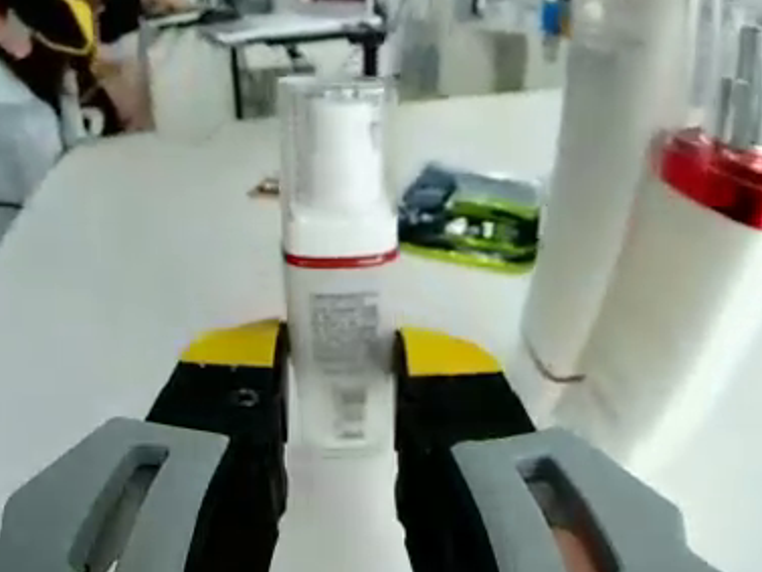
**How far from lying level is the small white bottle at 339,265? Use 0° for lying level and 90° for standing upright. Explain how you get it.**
Ends: lower 344,452; upper 335,76
Axis, upper to lower (right, down, forward): x=-0.01, y=0.88, z=0.47
Up: x=0.03, y=-0.79, z=-0.61
Result: 80 degrees

